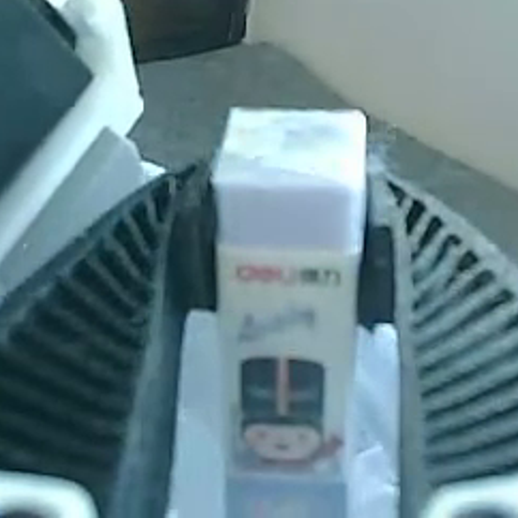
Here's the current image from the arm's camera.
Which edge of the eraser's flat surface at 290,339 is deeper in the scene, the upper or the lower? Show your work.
Normal (right, down, forward): [-0.12, 0.59, -0.80]
Result: the lower edge
